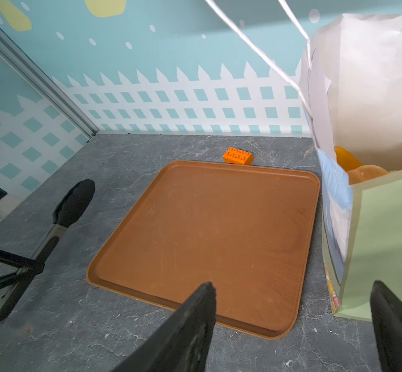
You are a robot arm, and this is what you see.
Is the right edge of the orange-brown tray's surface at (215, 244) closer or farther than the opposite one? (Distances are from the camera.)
Closer.
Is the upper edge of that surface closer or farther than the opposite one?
Farther.
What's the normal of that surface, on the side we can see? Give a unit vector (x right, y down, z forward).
x=-0.44, y=-0.60, z=-0.66
